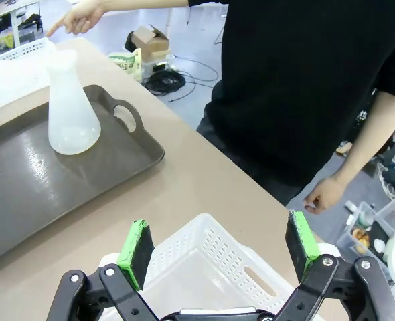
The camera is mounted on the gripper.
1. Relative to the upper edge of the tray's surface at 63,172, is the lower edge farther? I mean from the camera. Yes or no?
No.
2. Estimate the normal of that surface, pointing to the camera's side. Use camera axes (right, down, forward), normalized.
(0.14, -0.65, -0.75)
